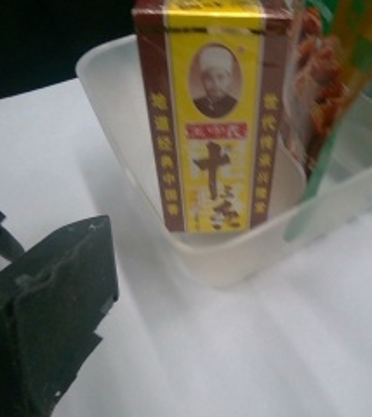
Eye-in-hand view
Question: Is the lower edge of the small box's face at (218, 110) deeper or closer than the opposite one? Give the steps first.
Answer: Normal (right, down, forward): x=-0.02, y=0.70, z=-0.71
Result: deeper

